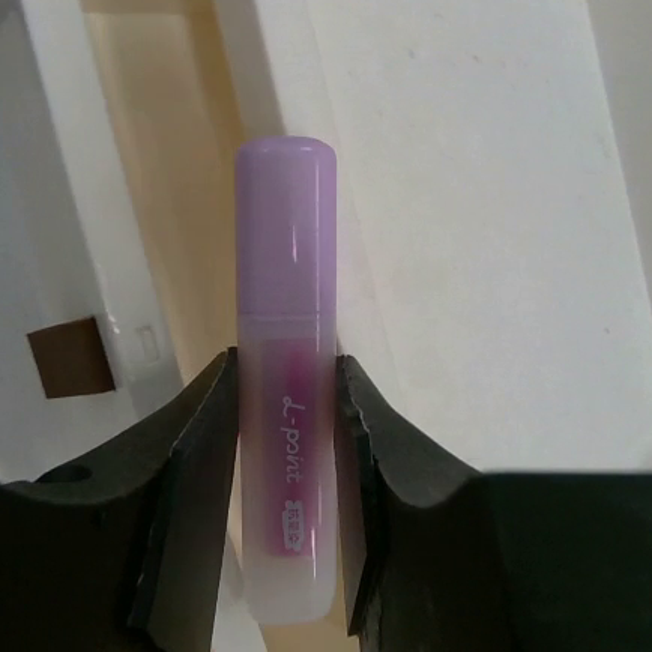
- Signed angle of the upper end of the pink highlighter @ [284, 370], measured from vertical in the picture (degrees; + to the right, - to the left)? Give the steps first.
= Ends: upper [284, 137]; lower [284, 623]
Result: 0
